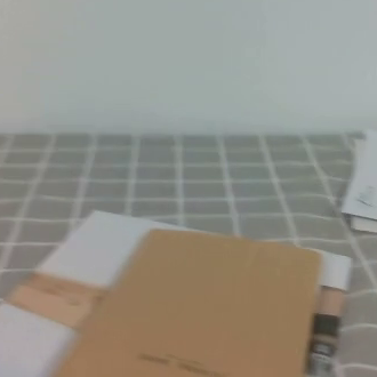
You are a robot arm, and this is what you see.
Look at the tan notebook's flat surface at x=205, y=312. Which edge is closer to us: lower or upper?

Lower

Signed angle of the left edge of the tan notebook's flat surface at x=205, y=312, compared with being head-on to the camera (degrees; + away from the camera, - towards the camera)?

-2

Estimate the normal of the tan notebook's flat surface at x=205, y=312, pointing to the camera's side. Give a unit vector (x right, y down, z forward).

x=0.01, y=-0.89, z=-0.46

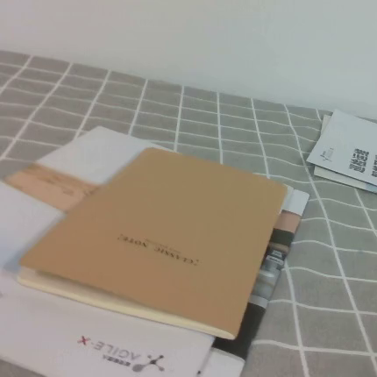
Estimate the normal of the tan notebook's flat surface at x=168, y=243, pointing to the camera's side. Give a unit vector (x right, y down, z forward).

x=0.14, y=-0.86, z=-0.50

